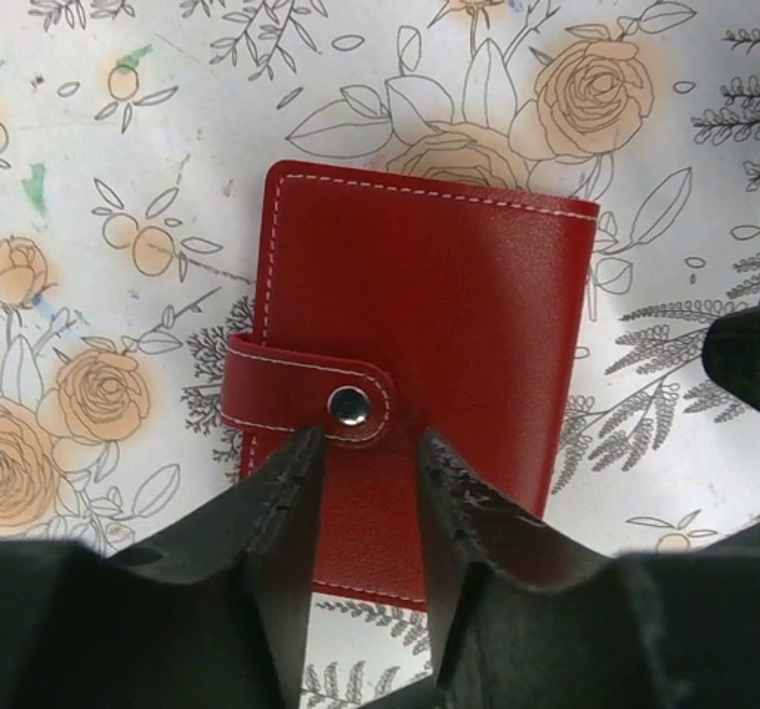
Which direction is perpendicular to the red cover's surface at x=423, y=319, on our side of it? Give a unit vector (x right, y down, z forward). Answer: (-0.08, 0.19, -0.98)
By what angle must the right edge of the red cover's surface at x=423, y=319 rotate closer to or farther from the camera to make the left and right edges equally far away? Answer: 0°
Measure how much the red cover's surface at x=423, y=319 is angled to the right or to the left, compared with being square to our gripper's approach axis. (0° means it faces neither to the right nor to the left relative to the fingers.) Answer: 6° left
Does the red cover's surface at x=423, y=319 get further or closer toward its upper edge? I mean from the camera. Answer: Closer
